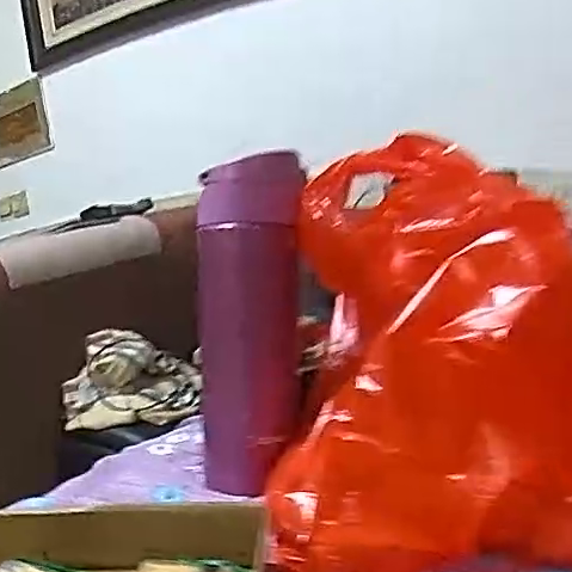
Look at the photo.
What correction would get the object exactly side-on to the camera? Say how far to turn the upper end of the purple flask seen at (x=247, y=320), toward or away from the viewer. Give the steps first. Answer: Ends: upper (x=246, y=149); lower (x=248, y=494)
Axis, lower to upper (right, down, forward): (0.01, -1.00, -0.03)
Result: Turn it 4 degrees away from the viewer.
